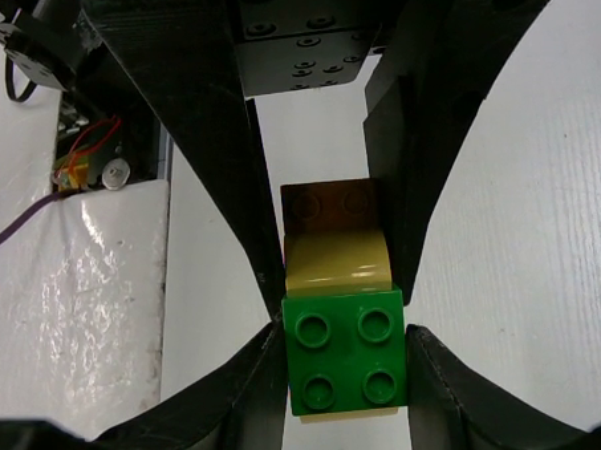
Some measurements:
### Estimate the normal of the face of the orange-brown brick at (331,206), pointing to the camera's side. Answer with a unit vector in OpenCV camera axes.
[-0.06, -0.16, -0.99]

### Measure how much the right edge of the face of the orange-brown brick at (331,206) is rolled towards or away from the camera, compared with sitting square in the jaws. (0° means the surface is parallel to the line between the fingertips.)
away by 3 degrees

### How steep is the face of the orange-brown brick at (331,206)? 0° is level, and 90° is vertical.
21 degrees

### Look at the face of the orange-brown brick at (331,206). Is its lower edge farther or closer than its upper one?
closer

